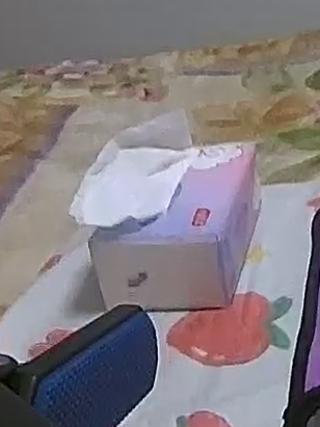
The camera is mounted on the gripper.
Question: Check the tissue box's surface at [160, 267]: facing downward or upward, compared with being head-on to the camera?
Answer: down

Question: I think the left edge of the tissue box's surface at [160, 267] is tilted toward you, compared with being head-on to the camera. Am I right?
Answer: no

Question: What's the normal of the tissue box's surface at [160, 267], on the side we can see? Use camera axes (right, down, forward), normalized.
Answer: (-0.27, 0.42, -0.87)

